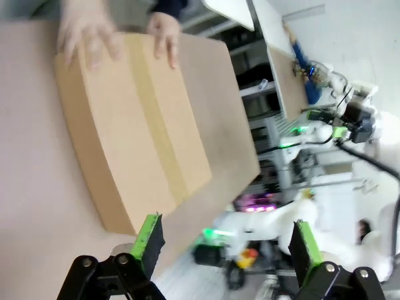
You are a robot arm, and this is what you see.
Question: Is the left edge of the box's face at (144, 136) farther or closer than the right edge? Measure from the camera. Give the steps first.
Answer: Normal (right, down, forward): [0.78, -0.15, -0.61]
Result: closer

